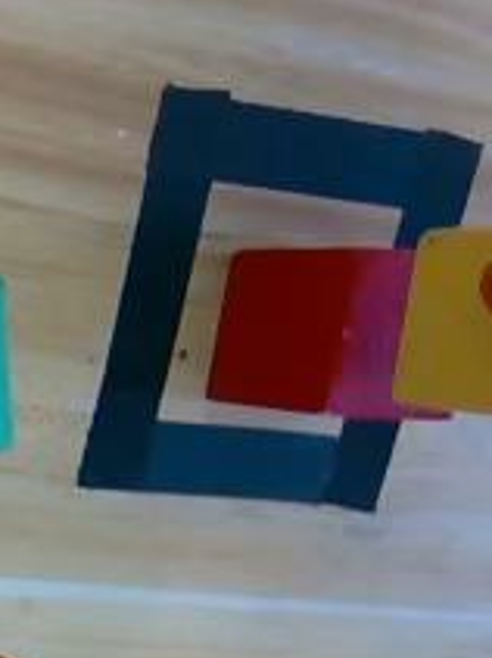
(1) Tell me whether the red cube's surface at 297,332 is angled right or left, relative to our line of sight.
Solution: Left
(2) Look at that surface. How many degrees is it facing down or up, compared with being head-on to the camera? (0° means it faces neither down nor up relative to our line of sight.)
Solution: Up by 7 degrees
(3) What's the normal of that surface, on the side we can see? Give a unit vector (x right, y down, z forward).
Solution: [-0.72, -0.09, -0.68]
